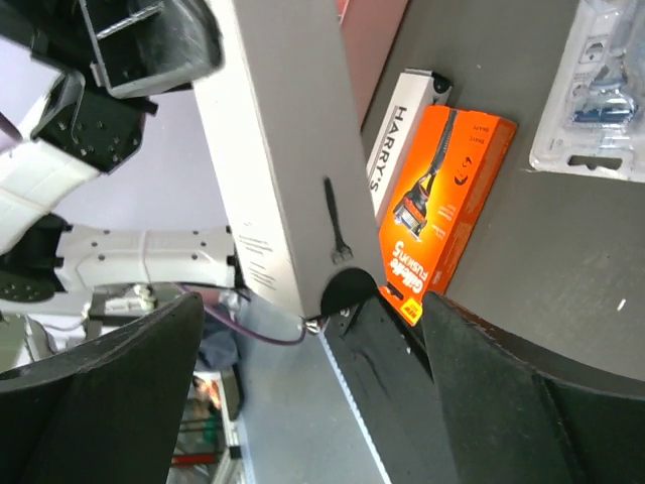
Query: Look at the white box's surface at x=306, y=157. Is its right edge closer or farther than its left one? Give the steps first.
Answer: Normal (right, down, forward): (0.42, 0.13, -0.90)
Result: farther
